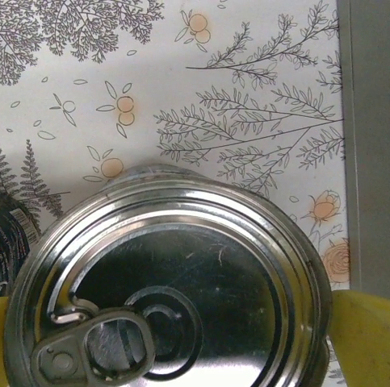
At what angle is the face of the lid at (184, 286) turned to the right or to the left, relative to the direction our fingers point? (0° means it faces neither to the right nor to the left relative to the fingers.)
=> 4° right.
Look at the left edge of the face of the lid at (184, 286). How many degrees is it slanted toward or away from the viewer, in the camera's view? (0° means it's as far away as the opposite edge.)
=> 6° toward.
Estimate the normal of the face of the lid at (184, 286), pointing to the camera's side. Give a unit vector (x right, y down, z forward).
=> [0.14, 0.02, -0.99]
